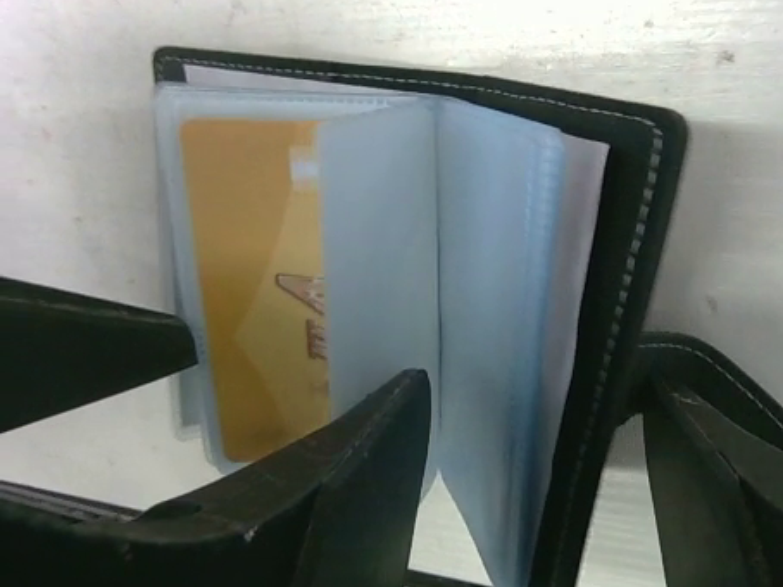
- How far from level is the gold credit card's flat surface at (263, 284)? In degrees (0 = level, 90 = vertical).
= 5°.
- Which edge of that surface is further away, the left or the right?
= Left.
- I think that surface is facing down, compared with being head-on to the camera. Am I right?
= Yes.
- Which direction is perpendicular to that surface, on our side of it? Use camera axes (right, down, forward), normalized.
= (-0.44, 0.29, -0.85)
